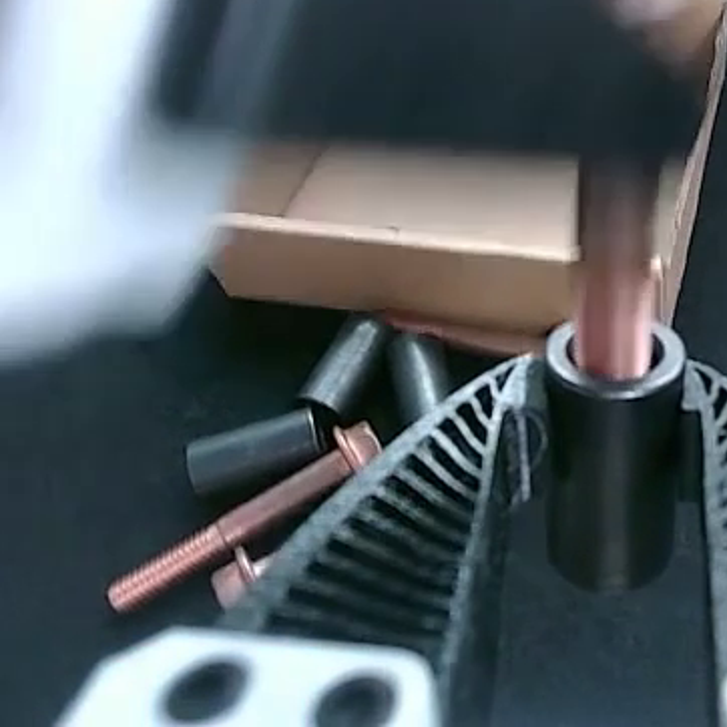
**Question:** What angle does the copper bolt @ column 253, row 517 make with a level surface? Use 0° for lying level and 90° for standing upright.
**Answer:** 6 degrees

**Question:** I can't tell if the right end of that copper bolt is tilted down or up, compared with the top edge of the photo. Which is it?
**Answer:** up

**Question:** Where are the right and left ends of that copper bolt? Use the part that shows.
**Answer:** column 378, row 439 and column 111, row 605

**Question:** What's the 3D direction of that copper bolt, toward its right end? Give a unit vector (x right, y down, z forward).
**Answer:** x=0.86, y=-0.51, z=-0.01

